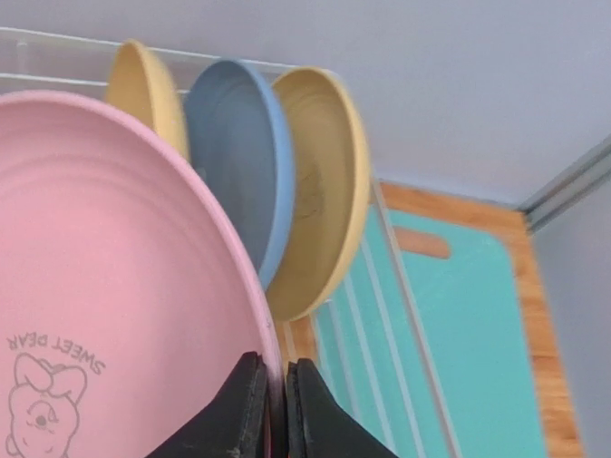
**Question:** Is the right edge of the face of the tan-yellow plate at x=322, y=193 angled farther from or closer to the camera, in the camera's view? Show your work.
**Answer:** Normal (right, down, forward): x=-0.85, y=-0.03, z=-0.53
Result: closer

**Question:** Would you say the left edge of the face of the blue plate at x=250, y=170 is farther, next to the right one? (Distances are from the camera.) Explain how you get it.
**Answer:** Normal (right, down, forward): x=-0.80, y=-0.08, z=-0.60
Result: yes

